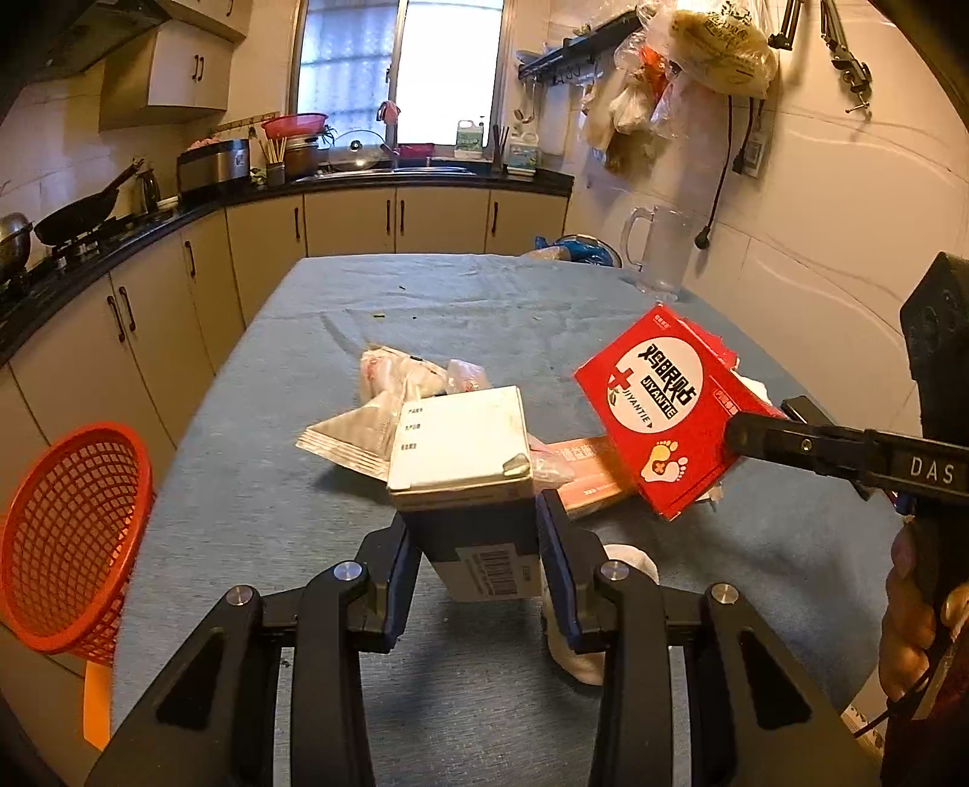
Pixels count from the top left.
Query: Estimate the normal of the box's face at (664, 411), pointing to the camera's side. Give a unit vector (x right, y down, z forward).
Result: (-0.69, -0.38, -0.61)
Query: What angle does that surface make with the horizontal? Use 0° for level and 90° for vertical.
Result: 54°
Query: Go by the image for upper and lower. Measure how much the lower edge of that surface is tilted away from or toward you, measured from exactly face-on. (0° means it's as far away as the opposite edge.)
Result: Toward by 22°
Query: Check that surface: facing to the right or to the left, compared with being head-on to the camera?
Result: Left
